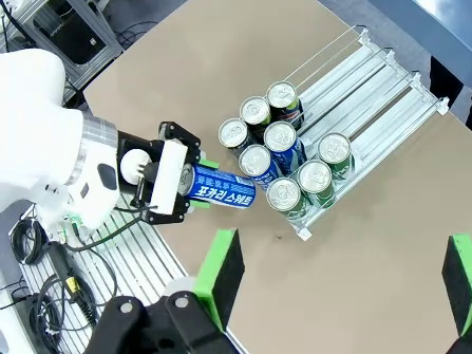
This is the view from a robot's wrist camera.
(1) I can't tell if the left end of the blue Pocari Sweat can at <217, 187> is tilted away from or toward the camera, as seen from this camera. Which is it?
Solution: Toward
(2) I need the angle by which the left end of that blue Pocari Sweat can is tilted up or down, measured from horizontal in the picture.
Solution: 15 degrees up
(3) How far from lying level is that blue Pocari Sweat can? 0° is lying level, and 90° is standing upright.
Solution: 62 degrees
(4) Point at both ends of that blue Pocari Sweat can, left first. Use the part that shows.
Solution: <180, 177> and <254, 197>
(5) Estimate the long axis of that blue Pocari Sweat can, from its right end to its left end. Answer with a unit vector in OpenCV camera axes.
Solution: [-0.72, -0.21, -0.67]
